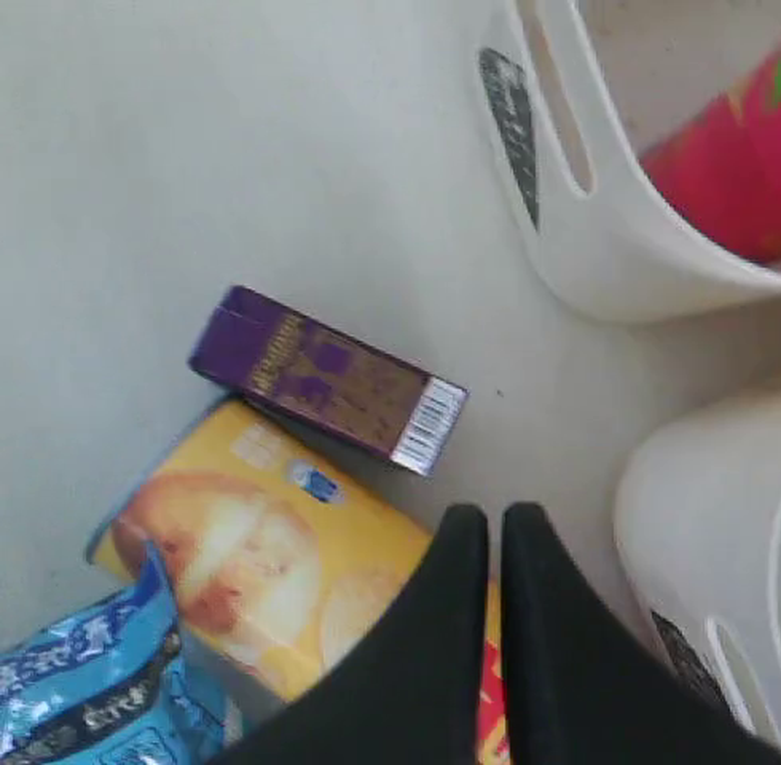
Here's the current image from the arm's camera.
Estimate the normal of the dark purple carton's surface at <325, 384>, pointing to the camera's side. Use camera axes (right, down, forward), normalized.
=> [0.03, -0.10, -0.99]
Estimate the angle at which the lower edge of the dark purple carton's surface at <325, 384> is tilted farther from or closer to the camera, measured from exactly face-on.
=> 6 degrees closer.
